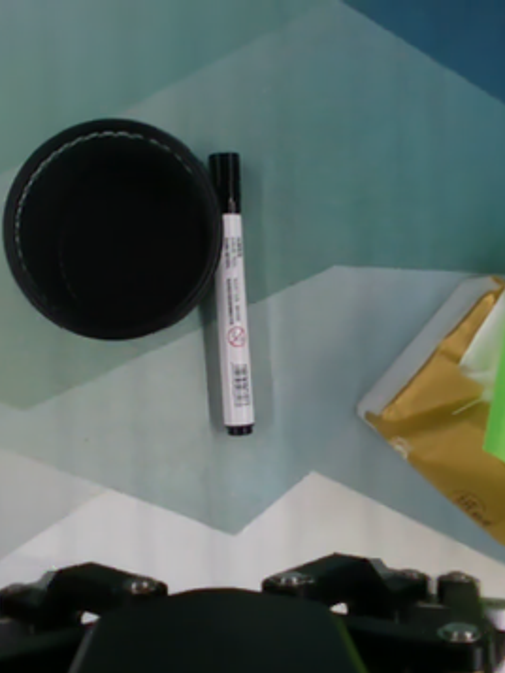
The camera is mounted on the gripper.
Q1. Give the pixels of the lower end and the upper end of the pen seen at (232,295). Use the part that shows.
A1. (236,435) and (229,153)

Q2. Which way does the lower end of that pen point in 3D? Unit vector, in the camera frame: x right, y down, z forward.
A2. x=0.02, y=1.00, z=0.05

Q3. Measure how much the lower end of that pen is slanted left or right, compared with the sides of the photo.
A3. right by 1 degree

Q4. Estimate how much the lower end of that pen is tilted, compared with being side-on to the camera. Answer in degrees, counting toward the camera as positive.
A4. 0

